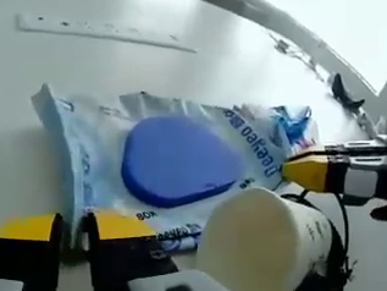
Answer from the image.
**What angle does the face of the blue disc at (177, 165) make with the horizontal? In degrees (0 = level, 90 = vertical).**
3 degrees

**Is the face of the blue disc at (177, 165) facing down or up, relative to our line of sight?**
up

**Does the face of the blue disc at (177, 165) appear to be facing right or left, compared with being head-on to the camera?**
right

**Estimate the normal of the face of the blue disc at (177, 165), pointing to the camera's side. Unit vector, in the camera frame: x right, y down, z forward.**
x=0.51, y=-0.63, z=-0.58

